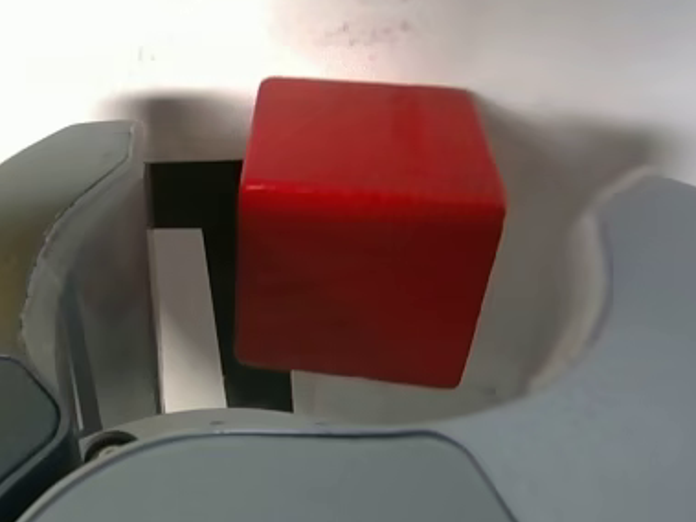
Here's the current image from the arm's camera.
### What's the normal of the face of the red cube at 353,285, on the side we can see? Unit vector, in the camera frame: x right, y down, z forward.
x=-0.03, y=0.61, z=-0.79

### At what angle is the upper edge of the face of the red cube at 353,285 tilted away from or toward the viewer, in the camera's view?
toward by 40 deg

